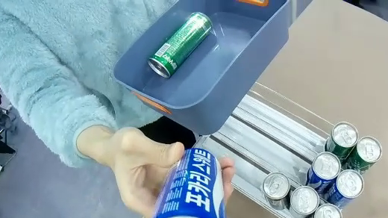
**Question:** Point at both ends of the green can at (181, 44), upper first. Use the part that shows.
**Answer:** (207, 17) and (156, 73)

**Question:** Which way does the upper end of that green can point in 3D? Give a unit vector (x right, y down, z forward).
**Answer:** [0.59, -0.77, 0.26]

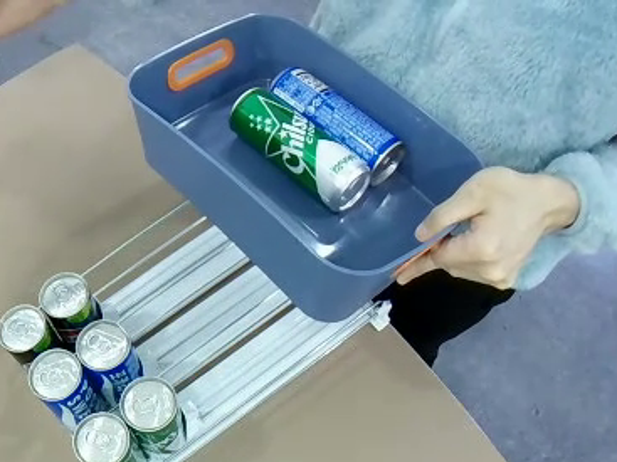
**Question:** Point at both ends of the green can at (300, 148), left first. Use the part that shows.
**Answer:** (236, 101) and (362, 197)

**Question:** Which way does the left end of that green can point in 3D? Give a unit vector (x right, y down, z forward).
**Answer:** [-0.72, -0.62, 0.32]

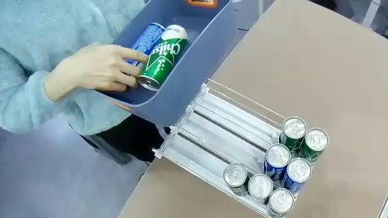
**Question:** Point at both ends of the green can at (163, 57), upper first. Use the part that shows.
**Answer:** (182, 27) and (146, 87)

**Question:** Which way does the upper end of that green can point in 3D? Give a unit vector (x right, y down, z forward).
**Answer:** [0.41, -0.86, 0.31]

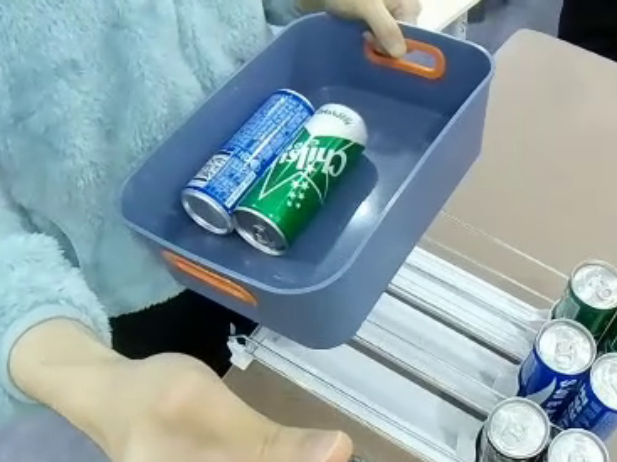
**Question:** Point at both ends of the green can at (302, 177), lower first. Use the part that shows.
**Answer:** (249, 243) and (357, 113)

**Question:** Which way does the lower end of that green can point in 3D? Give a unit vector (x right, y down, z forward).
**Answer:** [-0.54, 0.72, -0.43]

